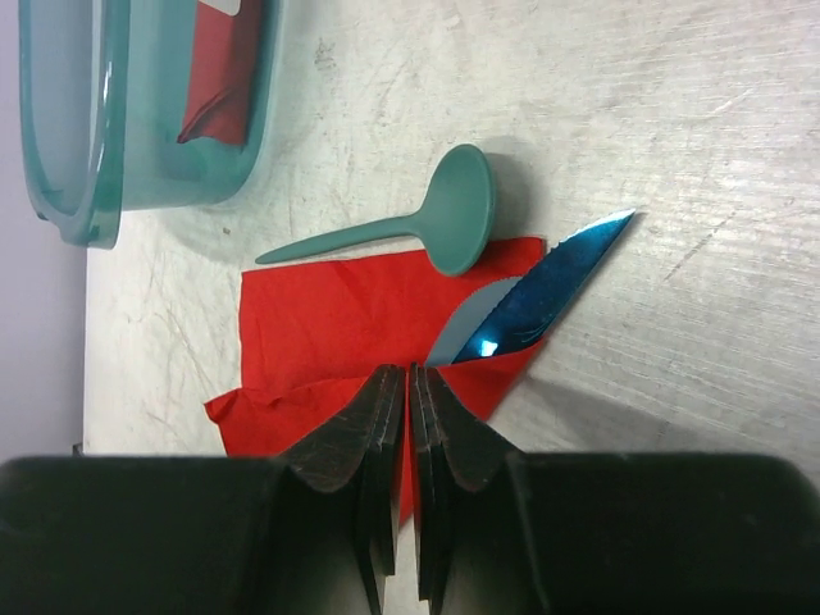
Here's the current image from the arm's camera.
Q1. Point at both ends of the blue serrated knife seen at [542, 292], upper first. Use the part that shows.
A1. [627, 205] and [463, 372]

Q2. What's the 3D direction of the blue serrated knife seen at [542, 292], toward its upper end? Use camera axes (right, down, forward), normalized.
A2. [0.57, -0.69, -0.44]

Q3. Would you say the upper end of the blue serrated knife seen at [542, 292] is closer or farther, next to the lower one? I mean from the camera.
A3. Closer

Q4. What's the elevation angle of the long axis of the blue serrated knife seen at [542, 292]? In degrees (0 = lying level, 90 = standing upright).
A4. 7°

